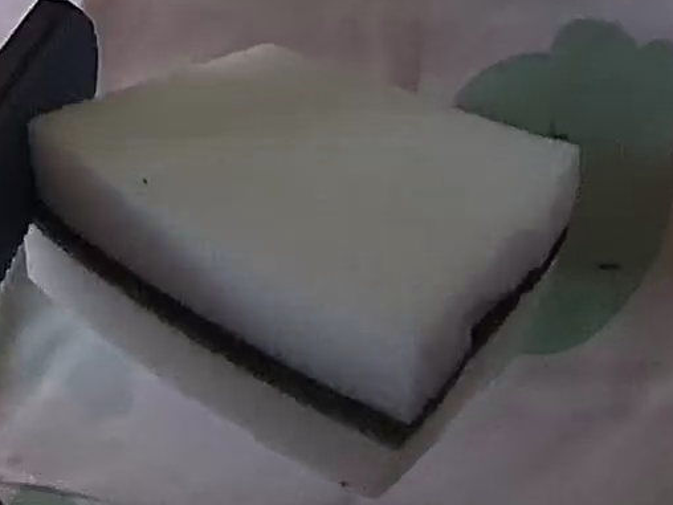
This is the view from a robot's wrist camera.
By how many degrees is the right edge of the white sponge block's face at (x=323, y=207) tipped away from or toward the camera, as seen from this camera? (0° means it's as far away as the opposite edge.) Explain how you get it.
Normal (right, down, forward): [0.09, -0.65, -0.75]
Result: 7° away from the camera.
